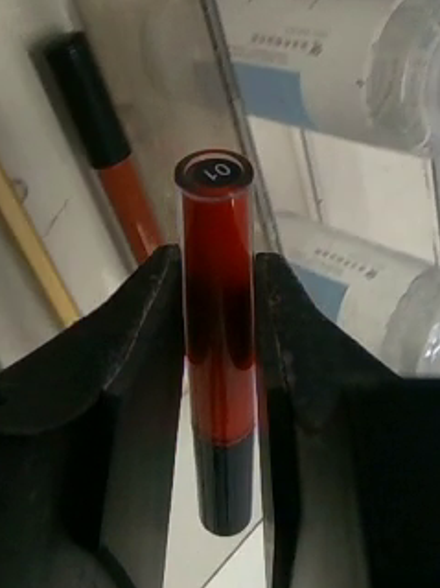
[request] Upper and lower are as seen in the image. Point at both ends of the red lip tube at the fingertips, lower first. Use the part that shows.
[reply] <232, 535> and <208, 150>
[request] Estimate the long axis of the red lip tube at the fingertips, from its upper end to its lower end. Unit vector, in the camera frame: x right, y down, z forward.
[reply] (0.05, 0.78, 0.62)
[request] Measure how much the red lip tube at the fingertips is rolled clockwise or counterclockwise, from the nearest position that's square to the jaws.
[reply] 2° counterclockwise
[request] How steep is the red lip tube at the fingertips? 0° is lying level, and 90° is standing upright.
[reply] 6°
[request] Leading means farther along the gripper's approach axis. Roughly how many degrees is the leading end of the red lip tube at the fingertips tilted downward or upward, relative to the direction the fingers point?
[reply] 69° upward
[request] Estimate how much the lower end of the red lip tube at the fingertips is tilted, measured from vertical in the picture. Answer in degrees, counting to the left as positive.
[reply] -4
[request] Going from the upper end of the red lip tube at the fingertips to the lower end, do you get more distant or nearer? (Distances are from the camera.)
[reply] more distant
